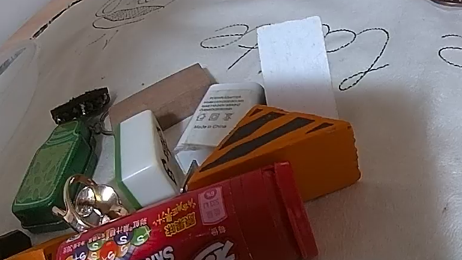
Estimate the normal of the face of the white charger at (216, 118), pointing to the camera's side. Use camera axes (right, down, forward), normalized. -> x=-0.27, y=-0.74, z=-0.62
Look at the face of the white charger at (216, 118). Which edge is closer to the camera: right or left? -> Right
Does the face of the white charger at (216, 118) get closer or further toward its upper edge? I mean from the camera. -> Further
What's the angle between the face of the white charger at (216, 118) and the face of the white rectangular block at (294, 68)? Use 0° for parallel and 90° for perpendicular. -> 45°
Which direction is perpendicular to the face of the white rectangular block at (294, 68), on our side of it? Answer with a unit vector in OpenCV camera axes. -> x=-0.29, y=-0.05, z=-0.96
